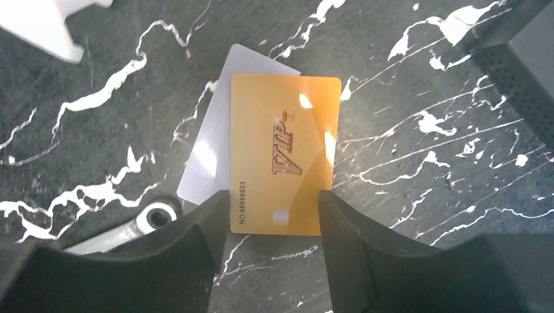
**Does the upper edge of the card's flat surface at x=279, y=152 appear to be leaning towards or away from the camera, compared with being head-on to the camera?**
Towards the camera.

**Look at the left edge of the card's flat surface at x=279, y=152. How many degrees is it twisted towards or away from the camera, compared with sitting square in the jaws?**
0°.

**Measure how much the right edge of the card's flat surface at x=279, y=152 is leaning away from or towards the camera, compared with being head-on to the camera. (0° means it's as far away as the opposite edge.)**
2° away from the camera.

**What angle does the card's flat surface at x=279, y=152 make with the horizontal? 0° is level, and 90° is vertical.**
1°.

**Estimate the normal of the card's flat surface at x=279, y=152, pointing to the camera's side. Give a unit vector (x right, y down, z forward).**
x=0.02, y=0.22, z=-0.97

